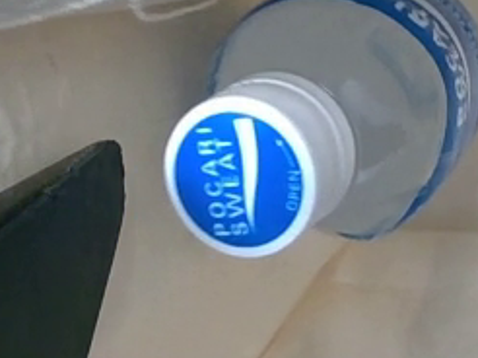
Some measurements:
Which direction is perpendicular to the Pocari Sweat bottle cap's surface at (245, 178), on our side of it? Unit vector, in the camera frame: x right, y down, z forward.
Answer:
(-0.38, 0.28, -0.88)
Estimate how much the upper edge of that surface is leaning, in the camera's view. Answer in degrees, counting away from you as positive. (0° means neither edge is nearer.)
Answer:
-18
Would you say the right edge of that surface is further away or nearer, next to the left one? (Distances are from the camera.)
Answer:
nearer
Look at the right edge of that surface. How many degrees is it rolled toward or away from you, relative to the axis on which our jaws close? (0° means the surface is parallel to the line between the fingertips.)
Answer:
15 deg toward
